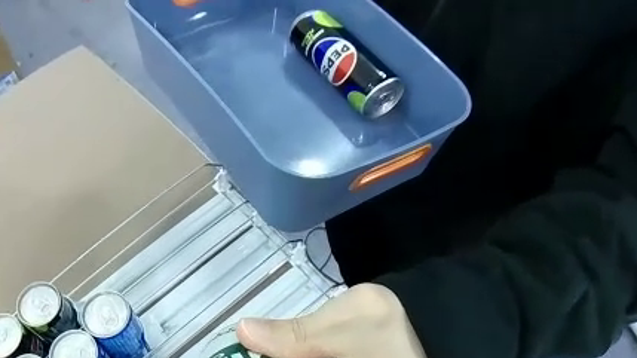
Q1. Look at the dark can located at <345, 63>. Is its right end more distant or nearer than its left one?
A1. Nearer.

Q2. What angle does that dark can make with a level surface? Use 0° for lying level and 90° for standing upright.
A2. 2°.

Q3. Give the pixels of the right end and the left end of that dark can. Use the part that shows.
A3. <391, 109> and <296, 19>

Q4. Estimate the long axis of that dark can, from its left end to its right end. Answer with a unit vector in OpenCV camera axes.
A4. (0.59, 0.72, -0.36)

